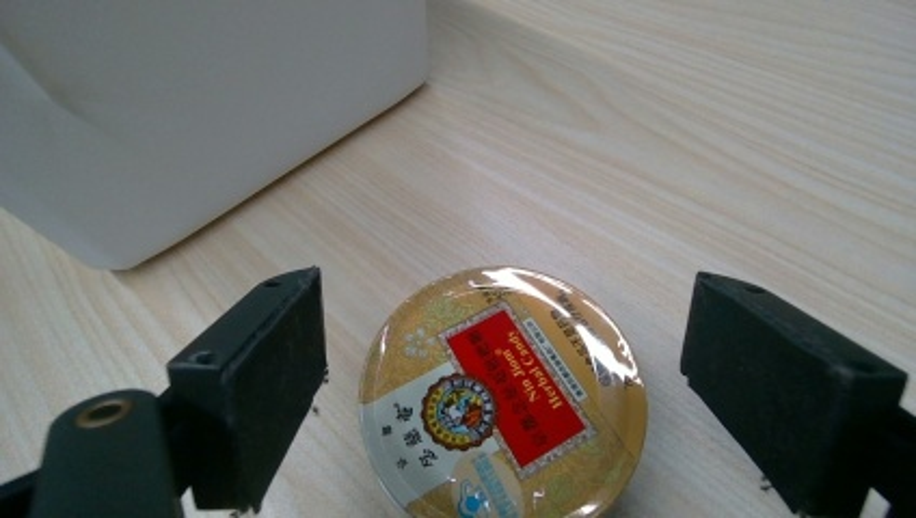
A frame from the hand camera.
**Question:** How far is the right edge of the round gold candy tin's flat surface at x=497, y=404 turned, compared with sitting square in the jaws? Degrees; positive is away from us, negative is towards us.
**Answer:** -3

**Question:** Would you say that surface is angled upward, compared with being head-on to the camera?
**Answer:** yes

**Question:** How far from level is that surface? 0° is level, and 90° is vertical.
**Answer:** 1°

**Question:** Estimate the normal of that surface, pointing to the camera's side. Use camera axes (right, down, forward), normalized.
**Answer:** [-0.05, -0.56, -0.83]

